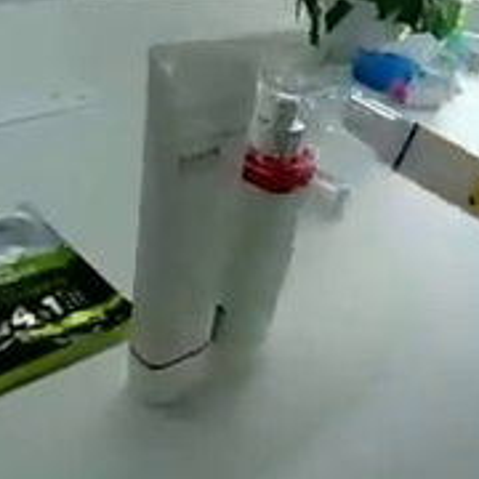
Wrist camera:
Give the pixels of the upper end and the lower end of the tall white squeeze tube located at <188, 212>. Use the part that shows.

<215, 19> and <163, 405>

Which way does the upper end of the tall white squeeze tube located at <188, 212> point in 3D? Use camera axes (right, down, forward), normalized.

(0.16, -0.85, -0.50)

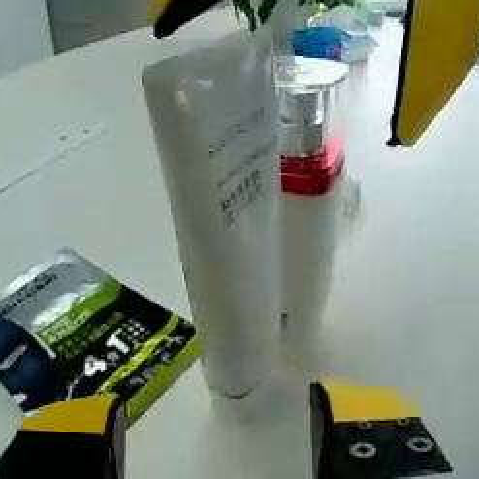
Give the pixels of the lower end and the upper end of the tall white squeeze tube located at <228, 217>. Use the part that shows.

<247, 399> and <209, 35>

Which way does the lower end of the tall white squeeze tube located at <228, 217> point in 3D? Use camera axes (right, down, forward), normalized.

(0.07, 0.79, 0.61)

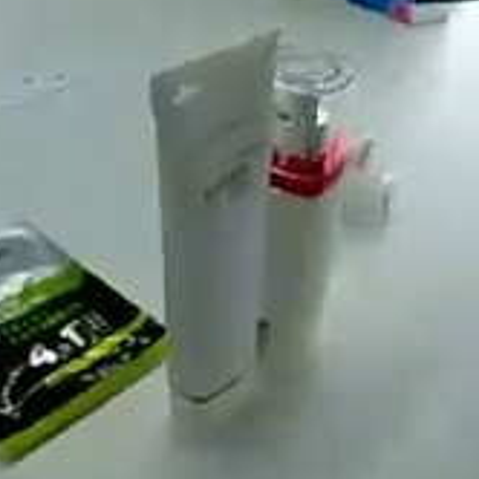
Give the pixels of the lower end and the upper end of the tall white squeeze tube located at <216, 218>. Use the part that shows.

<214, 403> and <215, 31>

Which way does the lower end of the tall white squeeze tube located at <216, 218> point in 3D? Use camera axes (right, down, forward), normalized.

(-0.02, 0.81, 0.58)

